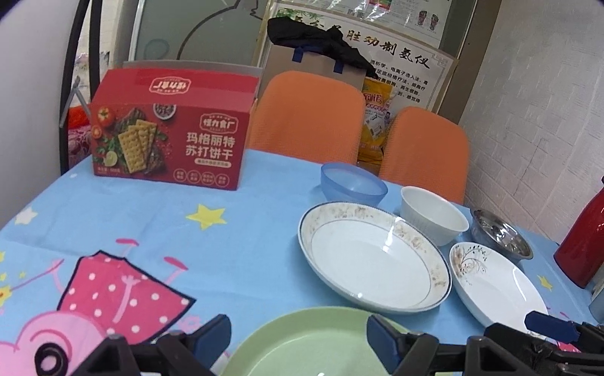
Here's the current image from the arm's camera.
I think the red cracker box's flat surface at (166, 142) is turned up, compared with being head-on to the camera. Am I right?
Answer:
no
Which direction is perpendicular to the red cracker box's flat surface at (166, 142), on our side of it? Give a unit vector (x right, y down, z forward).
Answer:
(0.08, 0.44, -0.90)
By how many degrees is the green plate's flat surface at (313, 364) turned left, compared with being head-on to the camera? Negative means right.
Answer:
-18
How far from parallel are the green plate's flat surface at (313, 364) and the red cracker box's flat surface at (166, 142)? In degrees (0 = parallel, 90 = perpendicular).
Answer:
81 degrees
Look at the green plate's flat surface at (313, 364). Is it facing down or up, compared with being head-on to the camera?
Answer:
up
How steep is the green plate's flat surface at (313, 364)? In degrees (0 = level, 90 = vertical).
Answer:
8 degrees
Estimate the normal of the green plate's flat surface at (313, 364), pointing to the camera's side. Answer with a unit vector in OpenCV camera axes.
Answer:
(0.27, -0.80, -0.54)
